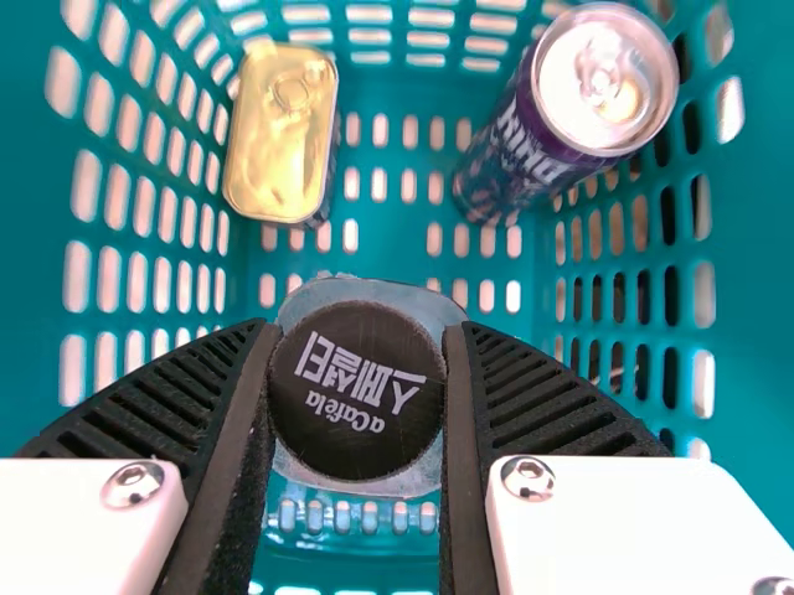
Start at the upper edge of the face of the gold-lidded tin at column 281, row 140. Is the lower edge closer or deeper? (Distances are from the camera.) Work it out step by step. Normal (right, down, forward): [0.04, -0.07, -1.00]
Result: closer
